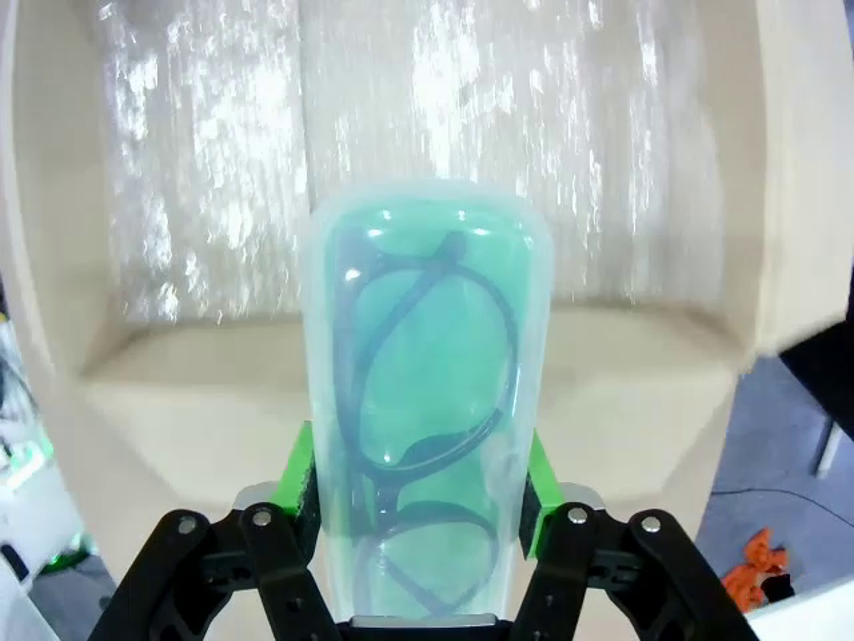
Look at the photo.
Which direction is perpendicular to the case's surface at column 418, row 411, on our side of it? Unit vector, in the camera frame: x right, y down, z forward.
(0.02, 0.18, -0.98)
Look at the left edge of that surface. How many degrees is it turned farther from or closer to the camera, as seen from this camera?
0 degrees
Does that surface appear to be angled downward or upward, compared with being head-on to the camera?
Down
